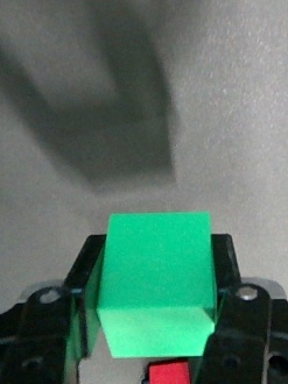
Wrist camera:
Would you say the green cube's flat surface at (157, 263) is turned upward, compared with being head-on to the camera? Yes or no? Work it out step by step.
Normal (right, down, forward): x=-0.05, y=-0.63, z=-0.78
Result: Yes

